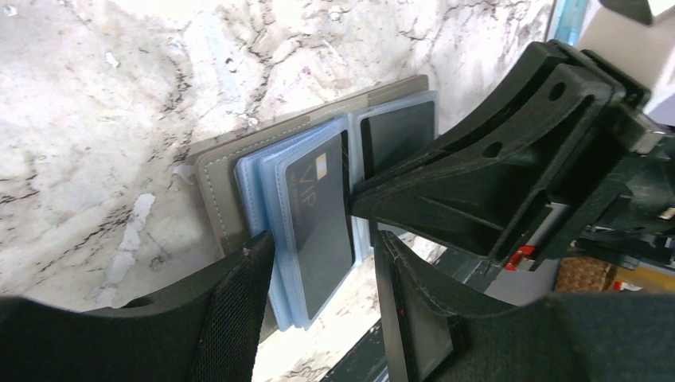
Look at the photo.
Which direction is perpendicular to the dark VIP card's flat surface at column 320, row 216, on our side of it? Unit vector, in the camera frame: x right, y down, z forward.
[0.84, 0.16, -0.52]
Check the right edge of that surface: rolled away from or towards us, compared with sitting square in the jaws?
away from us
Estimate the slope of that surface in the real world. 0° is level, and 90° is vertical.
14 degrees
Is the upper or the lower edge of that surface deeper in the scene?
the lower edge
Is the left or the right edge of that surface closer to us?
the left edge
